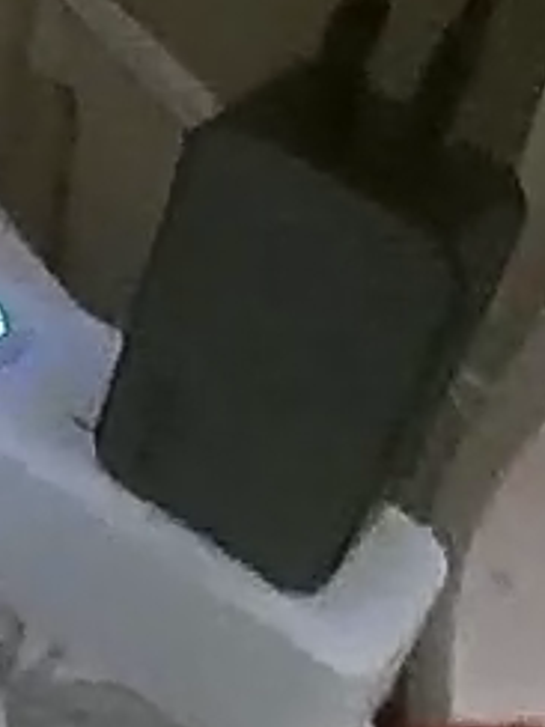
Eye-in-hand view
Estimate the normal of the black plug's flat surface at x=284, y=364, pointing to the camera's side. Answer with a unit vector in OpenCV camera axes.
(-0.36, 0.40, -0.84)

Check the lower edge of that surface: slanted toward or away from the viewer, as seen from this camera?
away

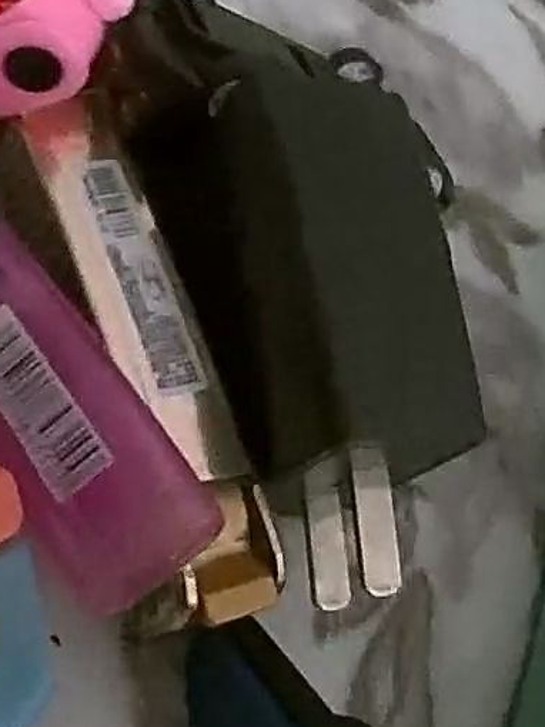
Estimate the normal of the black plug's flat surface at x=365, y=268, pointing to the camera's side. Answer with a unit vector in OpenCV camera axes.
(0.49, -0.33, -0.81)

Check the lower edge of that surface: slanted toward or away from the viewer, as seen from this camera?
toward

